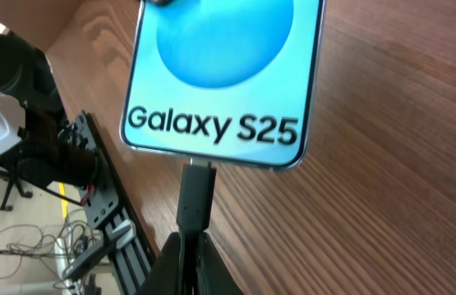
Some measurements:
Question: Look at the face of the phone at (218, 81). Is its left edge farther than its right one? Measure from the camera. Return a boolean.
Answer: true

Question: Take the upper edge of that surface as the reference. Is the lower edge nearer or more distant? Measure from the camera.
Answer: nearer

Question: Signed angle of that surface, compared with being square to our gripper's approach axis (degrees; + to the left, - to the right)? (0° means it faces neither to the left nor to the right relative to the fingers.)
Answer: 22

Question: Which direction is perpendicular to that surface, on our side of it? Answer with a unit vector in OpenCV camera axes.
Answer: x=-0.20, y=-0.10, z=-0.97

